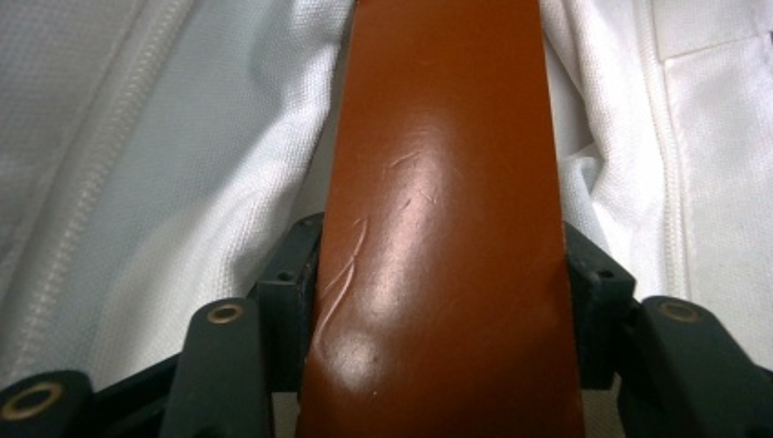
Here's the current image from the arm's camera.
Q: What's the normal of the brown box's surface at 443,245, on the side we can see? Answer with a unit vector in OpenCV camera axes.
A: x=-0.07, y=-0.37, z=-0.93
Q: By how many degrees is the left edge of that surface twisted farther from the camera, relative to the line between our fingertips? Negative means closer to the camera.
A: 4
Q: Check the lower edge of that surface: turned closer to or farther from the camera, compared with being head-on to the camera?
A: closer
